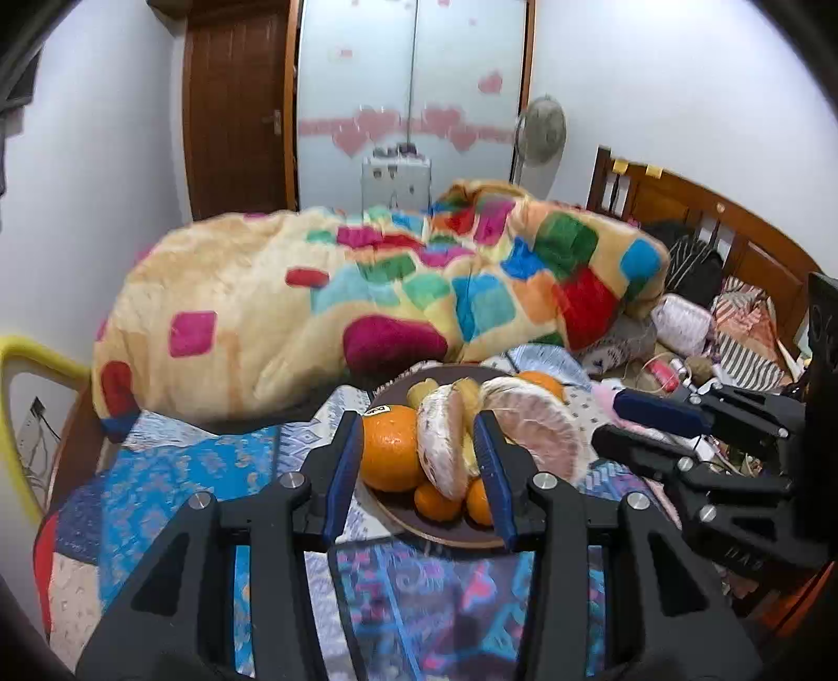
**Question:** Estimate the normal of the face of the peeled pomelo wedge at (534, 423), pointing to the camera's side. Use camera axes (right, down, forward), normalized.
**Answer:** x=-0.20, y=-0.31, z=-0.93

